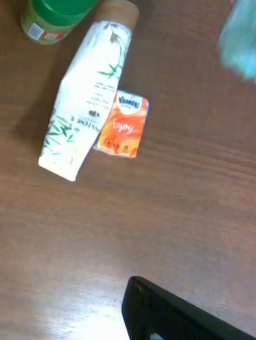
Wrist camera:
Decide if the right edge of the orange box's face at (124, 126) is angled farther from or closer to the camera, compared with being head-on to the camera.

farther from the camera

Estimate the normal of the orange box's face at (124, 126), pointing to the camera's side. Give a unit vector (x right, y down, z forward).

x=0.53, y=0.02, z=-0.85

